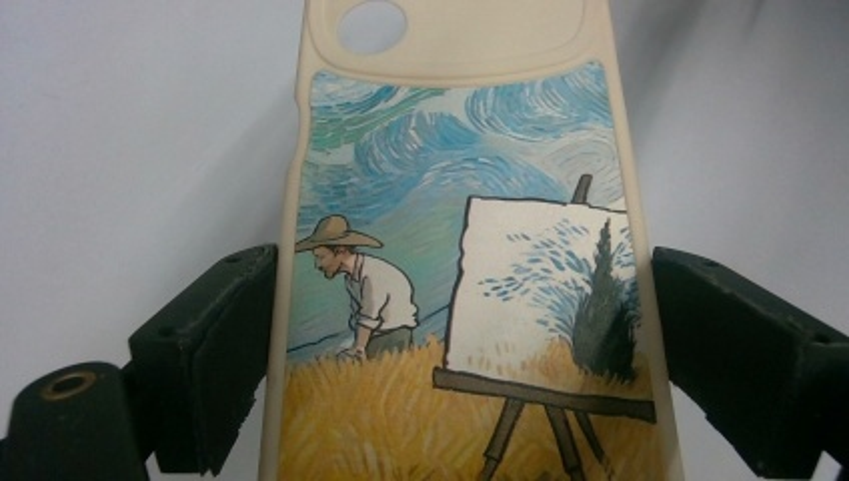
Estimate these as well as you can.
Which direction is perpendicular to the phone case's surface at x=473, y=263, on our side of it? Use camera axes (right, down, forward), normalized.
(0.01, -0.32, -0.95)

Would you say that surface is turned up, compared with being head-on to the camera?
Yes.

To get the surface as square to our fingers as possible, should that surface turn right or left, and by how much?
Turn it 1° left.

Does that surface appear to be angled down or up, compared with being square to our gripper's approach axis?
Up.

